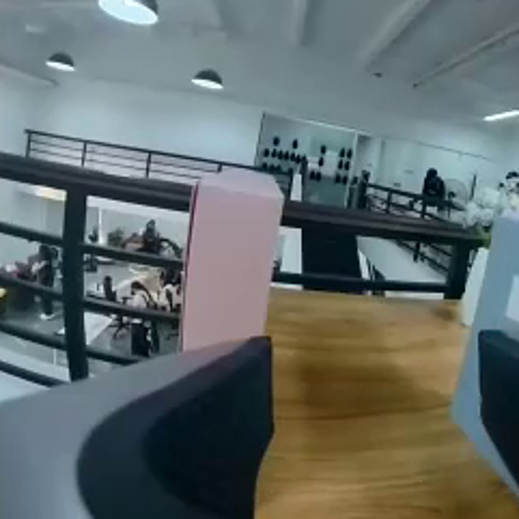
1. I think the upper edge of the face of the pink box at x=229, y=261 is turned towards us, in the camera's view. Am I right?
yes
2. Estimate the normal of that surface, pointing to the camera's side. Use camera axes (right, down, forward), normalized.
x=0.00, y=0.30, z=-0.95
